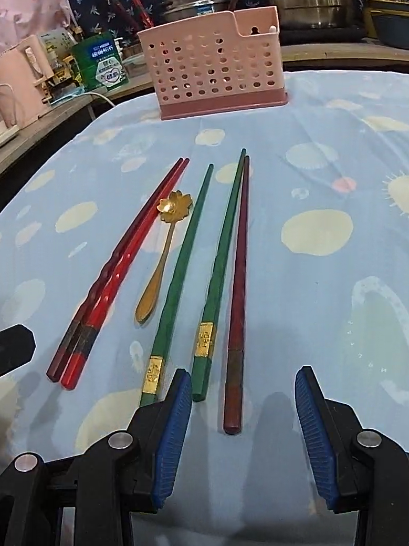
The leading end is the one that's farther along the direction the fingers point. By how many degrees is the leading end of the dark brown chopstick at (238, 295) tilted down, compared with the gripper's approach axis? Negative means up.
-35
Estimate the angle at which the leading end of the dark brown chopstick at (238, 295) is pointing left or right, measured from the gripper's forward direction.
Right by 2 deg.
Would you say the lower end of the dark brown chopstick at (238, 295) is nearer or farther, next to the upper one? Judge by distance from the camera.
Nearer.
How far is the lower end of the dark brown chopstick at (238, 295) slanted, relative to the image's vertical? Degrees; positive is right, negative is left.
-3
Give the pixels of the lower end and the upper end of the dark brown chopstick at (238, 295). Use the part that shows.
(231, 434) and (246, 156)
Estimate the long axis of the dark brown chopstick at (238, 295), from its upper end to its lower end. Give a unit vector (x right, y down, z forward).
x=-0.11, y=0.72, z=-0.69
